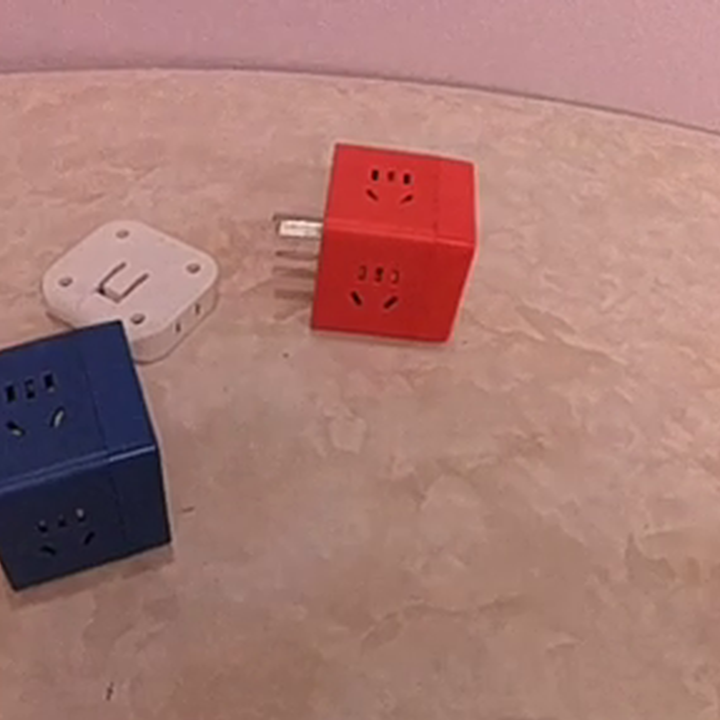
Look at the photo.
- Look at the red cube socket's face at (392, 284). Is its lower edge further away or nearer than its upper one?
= further away
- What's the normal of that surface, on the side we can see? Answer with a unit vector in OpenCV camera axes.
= (-0.05, 0.73, -0.68)
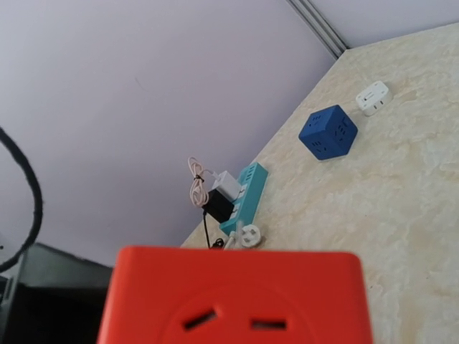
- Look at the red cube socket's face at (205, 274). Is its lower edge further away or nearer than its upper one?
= nearer
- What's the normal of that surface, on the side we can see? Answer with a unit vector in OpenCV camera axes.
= (-0.04, -0.67, -0.74)
